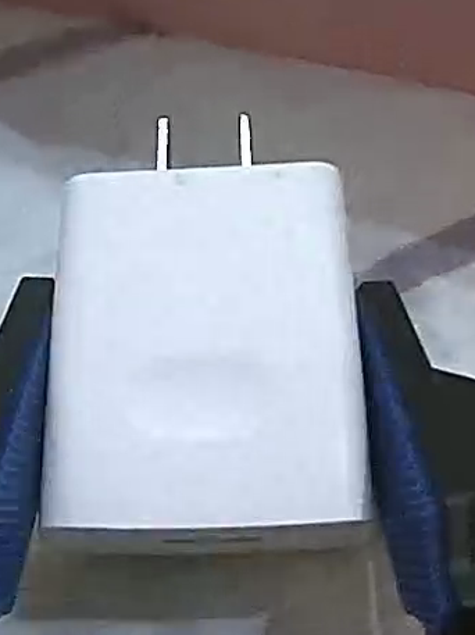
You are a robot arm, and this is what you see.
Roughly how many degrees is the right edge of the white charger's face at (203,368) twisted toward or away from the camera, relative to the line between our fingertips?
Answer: 4° toward the camera
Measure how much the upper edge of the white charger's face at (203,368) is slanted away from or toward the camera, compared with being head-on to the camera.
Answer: 19° away from the camera
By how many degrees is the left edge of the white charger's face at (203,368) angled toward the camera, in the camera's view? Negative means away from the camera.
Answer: -4
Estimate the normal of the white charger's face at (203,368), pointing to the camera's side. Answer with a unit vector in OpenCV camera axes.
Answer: (-0.03, -0.38, -0.92)
